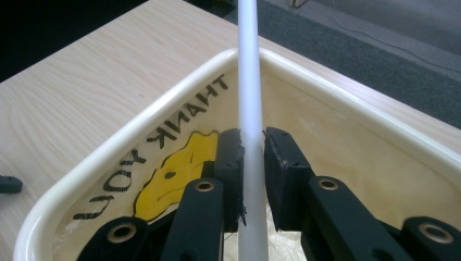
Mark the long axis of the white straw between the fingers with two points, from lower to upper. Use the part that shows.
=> x=259, y=260 and x=244, y=0
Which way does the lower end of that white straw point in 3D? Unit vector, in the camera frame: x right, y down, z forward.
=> (0.01, 0.92, -0.40)
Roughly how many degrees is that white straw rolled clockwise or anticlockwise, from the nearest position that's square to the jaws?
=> 1 degree anticlockwise.
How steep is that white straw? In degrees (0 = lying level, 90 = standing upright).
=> 8 degrees.
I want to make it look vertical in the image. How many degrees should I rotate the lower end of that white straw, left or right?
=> Turn it 3 degrees left.
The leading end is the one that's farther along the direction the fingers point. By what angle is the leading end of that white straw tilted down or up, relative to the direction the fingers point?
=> 48 degrees up.
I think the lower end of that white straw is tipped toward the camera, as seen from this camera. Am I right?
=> Yes.
